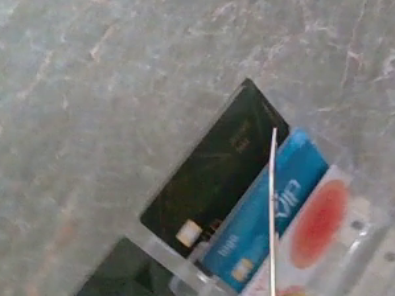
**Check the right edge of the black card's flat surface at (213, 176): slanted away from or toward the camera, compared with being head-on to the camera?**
Away.

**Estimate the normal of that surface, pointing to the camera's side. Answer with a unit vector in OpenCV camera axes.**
[0.44, 0.08, -0.90]

